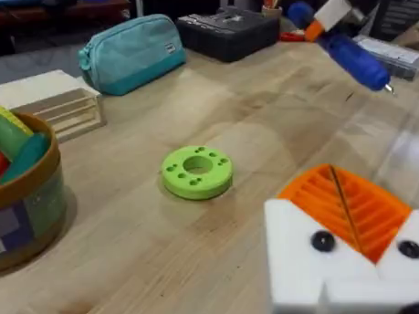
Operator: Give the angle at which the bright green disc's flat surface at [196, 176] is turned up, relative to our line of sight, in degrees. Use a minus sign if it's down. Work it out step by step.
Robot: Normal (right, down, forward): [0.02, -0.79, -0.61]
Result: 49
